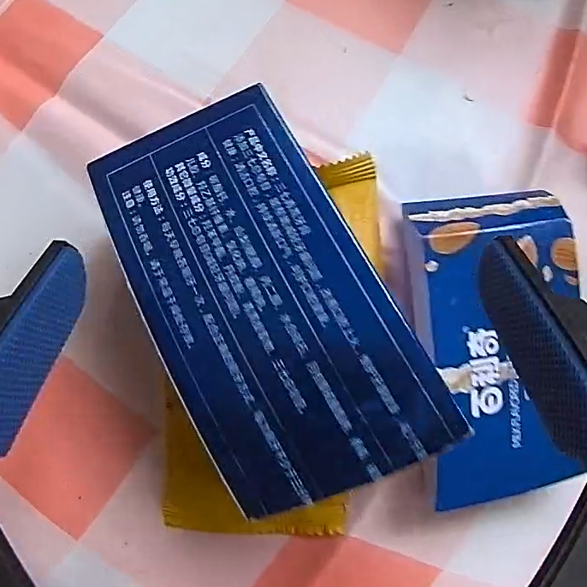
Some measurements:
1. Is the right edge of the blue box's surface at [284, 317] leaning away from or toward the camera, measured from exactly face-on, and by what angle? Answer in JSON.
{"direction": "toward", "degrees": 7}
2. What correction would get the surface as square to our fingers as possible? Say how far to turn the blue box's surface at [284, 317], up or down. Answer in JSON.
{"turn": "down", "degrees": 44}
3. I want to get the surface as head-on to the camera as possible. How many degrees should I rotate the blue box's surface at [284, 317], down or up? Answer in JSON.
{"turn": "down", "degrees": 6}
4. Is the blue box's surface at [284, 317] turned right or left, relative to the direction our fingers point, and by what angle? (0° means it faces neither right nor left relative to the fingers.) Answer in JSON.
{"direction": "left", "degrees": 11}
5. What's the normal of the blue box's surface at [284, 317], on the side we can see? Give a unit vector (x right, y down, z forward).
(-0.10, -0.15, -0.98)
